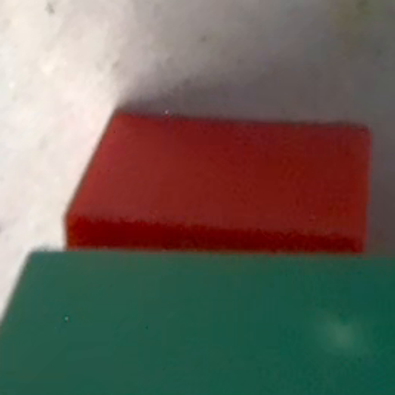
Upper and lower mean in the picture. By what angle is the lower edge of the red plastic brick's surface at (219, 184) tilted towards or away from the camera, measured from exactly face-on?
57° towards the camera

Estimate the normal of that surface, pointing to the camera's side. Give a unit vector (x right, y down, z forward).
x=0.00, y=-0.84, z=-0.55

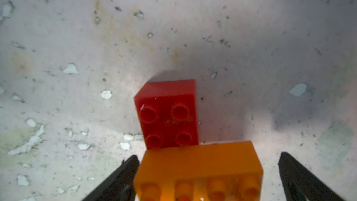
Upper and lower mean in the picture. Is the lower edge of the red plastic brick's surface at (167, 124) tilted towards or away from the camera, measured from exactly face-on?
away from the camera

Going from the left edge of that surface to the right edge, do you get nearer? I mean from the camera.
yes

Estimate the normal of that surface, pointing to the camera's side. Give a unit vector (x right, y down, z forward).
x=-0.11, y=0.47, z=-0.88

